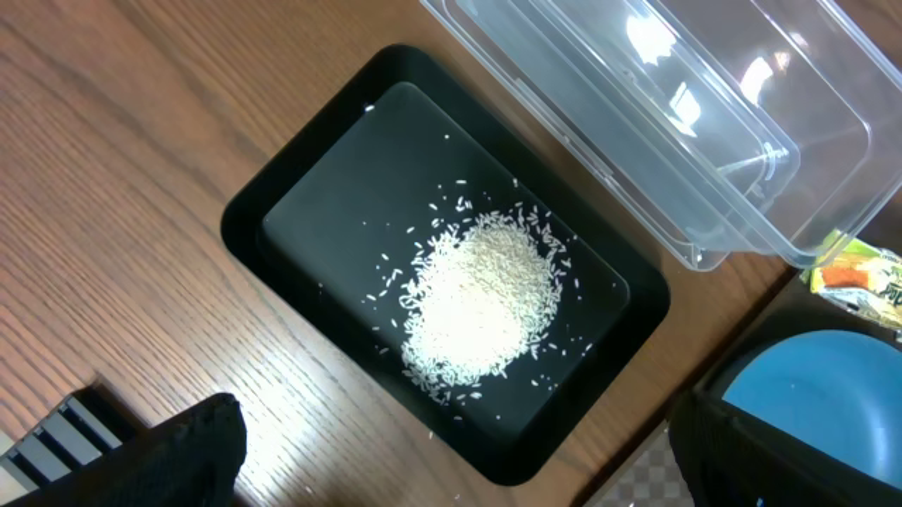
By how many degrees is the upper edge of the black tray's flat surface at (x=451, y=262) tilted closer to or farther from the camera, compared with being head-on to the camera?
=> farther by 2°
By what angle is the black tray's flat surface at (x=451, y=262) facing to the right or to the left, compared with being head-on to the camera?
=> right by 5°
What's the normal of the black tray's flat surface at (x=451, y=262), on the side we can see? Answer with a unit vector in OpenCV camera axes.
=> (0.09, -0.05, -0.99)
